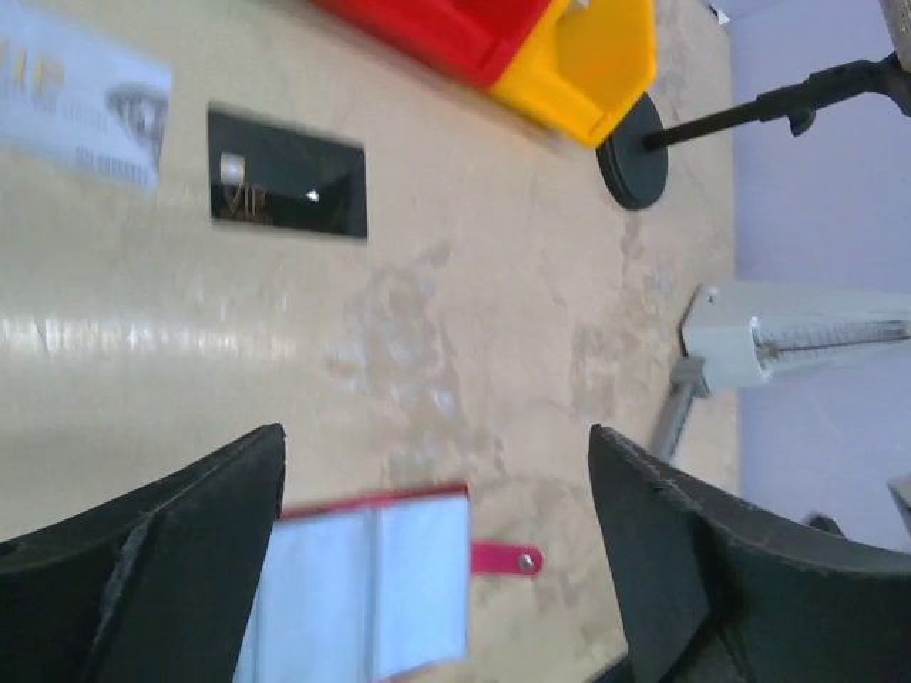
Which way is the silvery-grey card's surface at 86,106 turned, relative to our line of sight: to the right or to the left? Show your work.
Normal (right, down, forward): x=0.70, y=-0.03, z=-0.71
Result: to the right

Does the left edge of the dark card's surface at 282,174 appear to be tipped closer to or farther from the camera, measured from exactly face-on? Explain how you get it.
Normal (right, down, forward): x=0.70, y=-0.03, z=-0.71
Result: closer to the camera

